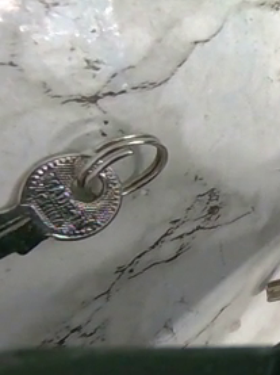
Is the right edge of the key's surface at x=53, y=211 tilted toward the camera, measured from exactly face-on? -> no
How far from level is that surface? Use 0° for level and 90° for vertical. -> 10°
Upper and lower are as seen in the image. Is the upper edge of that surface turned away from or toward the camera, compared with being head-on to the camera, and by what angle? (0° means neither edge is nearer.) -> 17° toward the camera
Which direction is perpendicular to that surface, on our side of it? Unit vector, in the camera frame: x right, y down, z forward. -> x=0.57, y=0.23, z=-0.79
